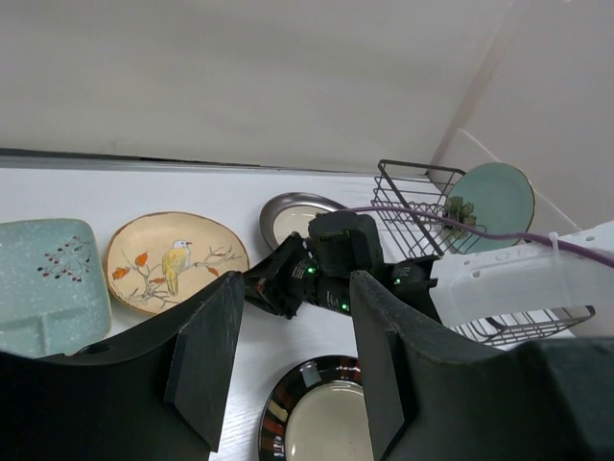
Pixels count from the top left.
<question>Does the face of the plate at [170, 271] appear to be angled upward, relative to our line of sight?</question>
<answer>yes</answer>
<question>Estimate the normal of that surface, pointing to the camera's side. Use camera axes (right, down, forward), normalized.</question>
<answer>[0.32, -0.70, -0.63]</answer>
